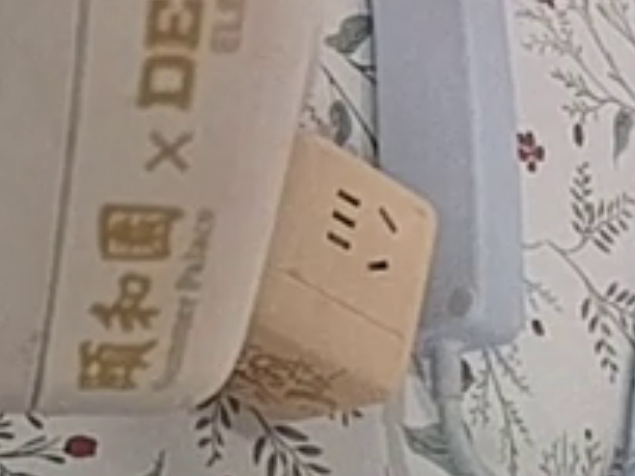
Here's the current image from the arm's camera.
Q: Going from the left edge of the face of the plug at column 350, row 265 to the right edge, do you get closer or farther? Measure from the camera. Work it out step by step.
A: Normal (right, down, forward): [0.60, -0.27, -0.76]
Result: Farther
